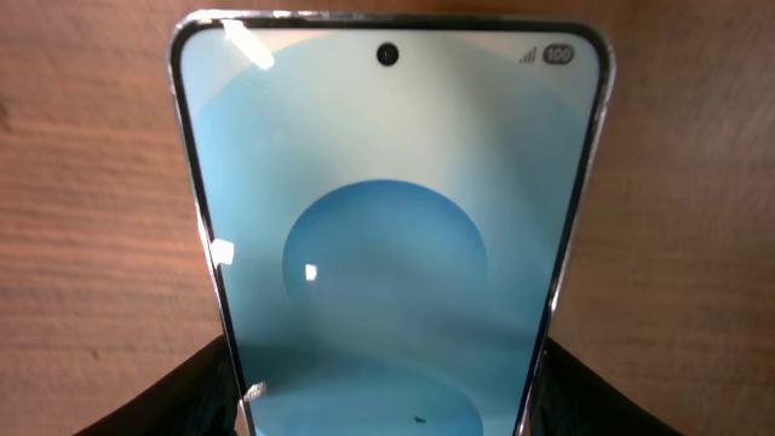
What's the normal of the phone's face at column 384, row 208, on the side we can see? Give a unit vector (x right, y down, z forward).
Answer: [0.00, 0.41, -0.91]
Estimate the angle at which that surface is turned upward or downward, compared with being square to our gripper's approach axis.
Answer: 2° up
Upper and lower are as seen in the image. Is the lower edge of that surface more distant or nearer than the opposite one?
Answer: more distant
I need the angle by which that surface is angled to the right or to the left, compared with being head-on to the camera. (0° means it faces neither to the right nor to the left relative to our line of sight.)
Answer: 1° left
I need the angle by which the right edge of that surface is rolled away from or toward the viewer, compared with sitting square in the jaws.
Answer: 0°
